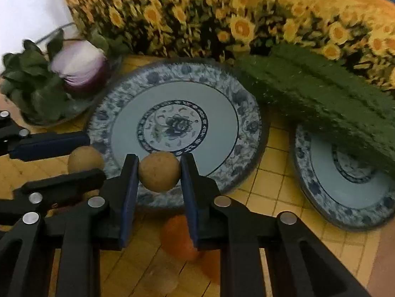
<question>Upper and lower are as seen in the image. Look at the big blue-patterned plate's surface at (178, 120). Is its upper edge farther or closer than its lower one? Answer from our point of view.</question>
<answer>farther</answer>
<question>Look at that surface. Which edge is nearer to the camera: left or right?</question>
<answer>right</answer>
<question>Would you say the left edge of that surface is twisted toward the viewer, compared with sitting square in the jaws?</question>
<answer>nope</answer>
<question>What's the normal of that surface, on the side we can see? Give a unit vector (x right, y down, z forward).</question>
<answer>x=-0.10, y=-0.51, z=-0.85</answer>
